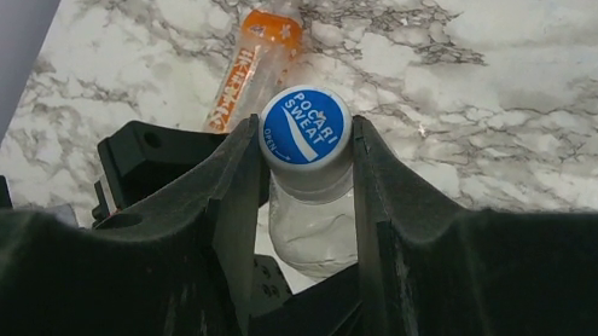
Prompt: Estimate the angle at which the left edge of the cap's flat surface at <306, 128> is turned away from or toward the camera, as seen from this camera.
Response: away by 8°

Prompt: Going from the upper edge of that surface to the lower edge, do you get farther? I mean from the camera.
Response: no

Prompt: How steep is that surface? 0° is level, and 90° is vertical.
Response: 18°

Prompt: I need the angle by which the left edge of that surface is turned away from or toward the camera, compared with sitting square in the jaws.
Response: away by 4°

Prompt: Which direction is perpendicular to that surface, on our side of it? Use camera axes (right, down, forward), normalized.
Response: (-0.14, -0.27, -0.95)

